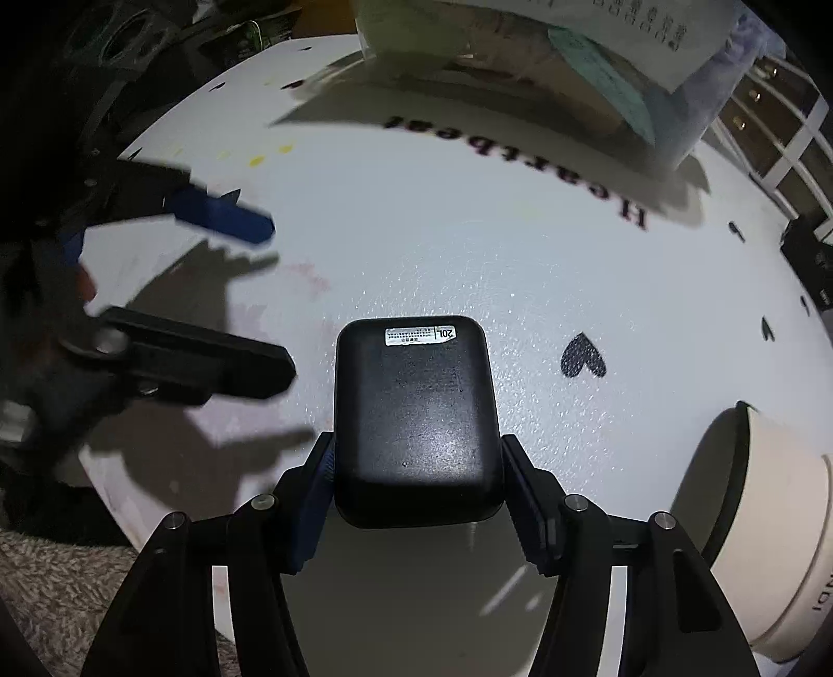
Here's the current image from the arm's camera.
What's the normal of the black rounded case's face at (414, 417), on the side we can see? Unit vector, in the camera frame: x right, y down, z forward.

x=0.00, y=-0.48, z=-0.88

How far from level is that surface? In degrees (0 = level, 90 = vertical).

6°

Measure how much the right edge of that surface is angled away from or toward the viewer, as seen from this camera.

0°

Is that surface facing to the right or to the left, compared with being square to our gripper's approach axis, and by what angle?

to the right by 1°

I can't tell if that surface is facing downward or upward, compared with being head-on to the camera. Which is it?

upward

